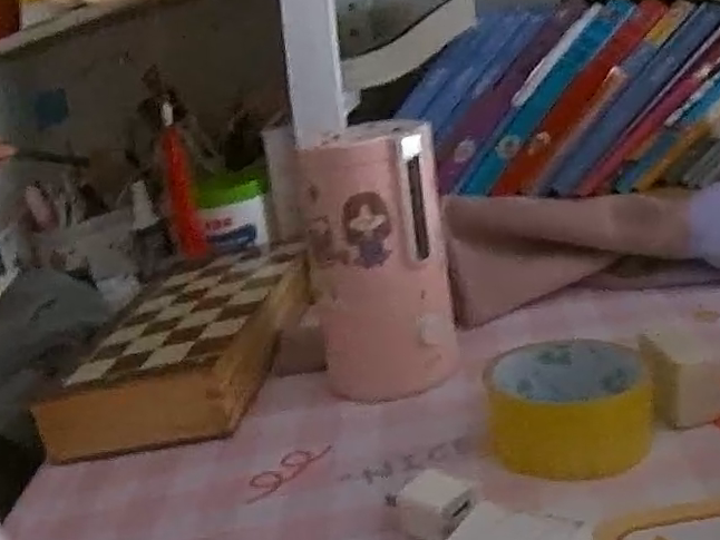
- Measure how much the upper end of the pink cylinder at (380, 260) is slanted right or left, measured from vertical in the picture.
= left by 8°
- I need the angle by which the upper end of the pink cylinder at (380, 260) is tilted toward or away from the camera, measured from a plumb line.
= 0°
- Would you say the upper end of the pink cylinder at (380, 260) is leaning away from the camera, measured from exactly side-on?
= nope
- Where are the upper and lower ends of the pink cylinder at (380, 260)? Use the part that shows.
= (364, 124) and (401, 396)
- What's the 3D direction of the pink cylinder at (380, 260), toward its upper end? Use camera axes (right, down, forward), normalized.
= [-0.17, -0.94, -0.29]
